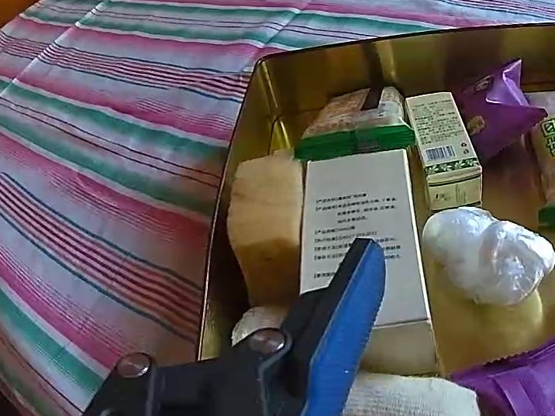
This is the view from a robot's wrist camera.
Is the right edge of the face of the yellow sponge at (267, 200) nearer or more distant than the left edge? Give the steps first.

Normal (right, down, forward): [-0.20, -0.67, -0.71]
Result: nearer

